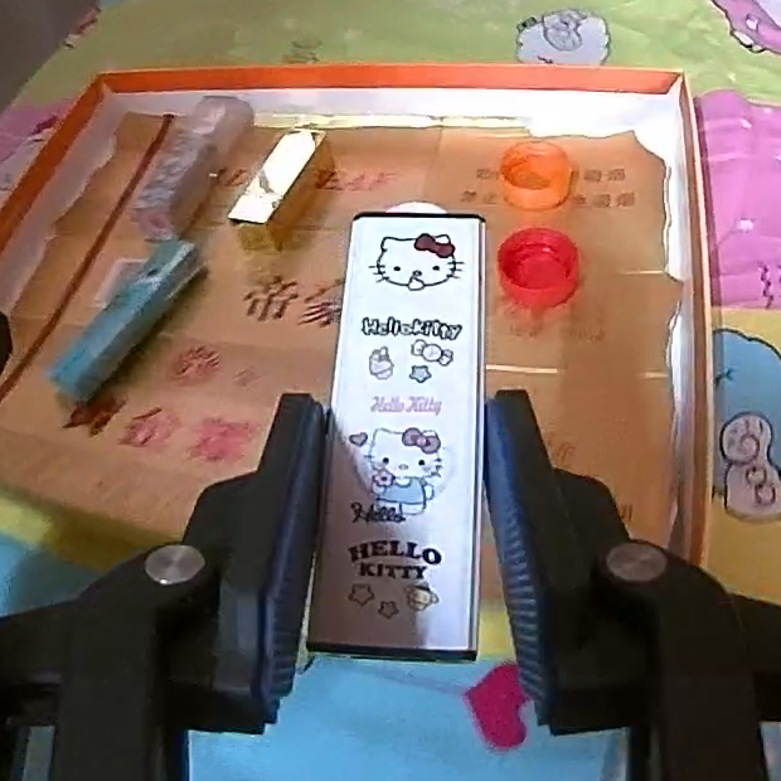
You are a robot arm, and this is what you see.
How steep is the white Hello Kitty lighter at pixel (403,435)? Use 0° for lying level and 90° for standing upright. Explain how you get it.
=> Ends: upper (414,212); lower (392,657)
Axis, lower to upper (right, down, forward): (0.05, -0.93, 0.37)
Up: (-0.16, -0.51, -0.84)
Result: 9 degrees
